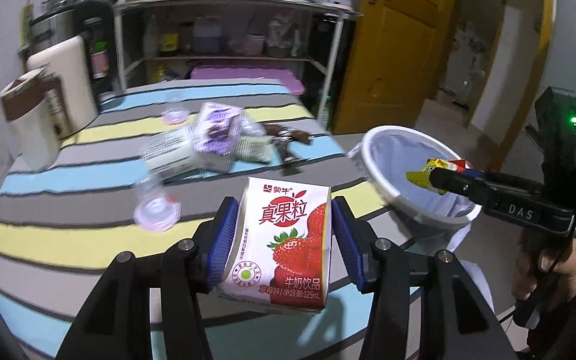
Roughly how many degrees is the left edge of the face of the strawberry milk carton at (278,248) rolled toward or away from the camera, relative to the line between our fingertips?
Away by 1 deg.

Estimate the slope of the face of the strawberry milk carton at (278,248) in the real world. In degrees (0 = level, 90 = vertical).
10 deg.

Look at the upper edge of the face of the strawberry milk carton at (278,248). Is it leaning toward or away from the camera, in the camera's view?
Away.

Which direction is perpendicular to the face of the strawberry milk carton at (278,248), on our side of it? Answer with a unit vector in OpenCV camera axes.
x=0.00, y=-0.65, z=-0.76

